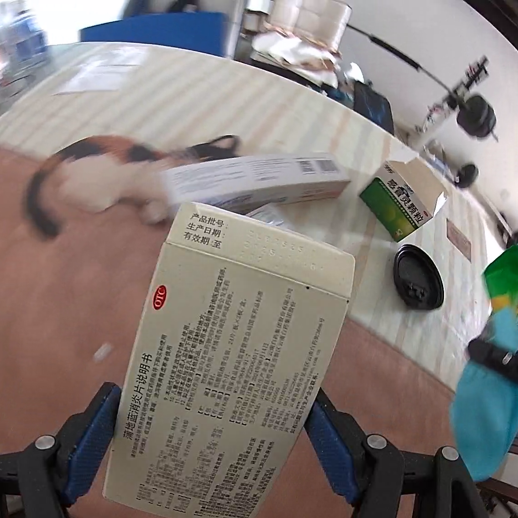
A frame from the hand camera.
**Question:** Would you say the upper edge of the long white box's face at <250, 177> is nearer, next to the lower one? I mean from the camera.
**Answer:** No.

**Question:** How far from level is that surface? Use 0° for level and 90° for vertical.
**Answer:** 2°.

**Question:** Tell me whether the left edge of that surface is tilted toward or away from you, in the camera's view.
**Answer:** Toward.

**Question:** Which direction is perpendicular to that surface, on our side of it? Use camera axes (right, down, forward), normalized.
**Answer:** (0.25, -0.40, -0.88)

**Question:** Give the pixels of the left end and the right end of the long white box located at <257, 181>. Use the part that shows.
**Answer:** <164, 194> and <349, 177>

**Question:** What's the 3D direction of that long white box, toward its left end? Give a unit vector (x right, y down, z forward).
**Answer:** (-0.91, 0.19, -0.37)

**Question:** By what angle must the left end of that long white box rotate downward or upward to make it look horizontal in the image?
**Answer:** Turn it up by 5°.

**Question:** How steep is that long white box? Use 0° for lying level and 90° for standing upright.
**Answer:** 3°.

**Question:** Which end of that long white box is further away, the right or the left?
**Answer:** Right.

